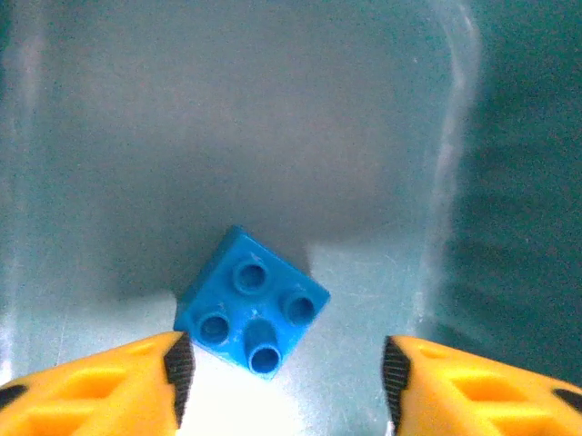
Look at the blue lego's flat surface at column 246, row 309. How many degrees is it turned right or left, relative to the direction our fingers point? right by 14°
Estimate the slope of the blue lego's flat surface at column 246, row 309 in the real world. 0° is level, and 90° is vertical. 5°
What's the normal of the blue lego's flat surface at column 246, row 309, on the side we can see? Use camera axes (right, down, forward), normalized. (0.24, 0.05, -0.97)
